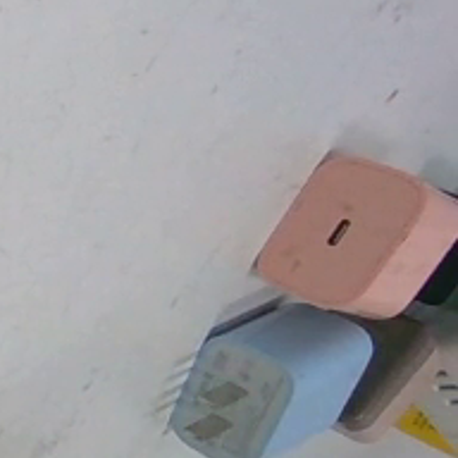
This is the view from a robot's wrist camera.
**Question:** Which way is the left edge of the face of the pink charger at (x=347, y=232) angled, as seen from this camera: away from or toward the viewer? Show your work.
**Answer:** Normal (right, down, forward): (-0.30, -0.09, -0.95)
Result: Away

